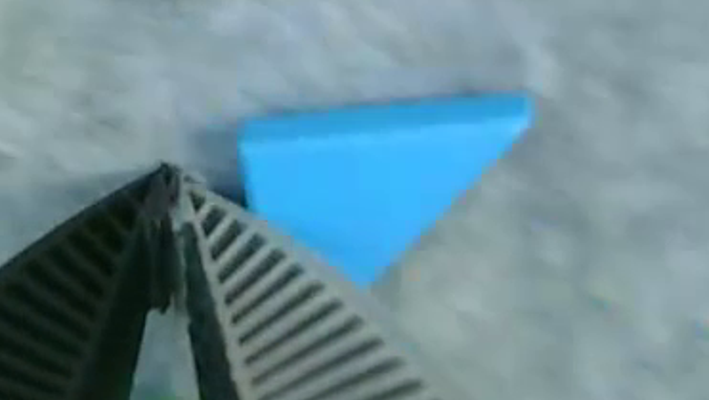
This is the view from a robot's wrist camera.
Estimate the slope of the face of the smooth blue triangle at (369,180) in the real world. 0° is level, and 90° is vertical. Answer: 9°
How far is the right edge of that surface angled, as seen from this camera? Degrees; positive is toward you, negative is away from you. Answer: -6
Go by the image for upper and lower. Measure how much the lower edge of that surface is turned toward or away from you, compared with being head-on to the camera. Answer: away from me by 40°
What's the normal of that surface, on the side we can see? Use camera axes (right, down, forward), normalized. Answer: x=0.06, y=0.65, z=-0.76
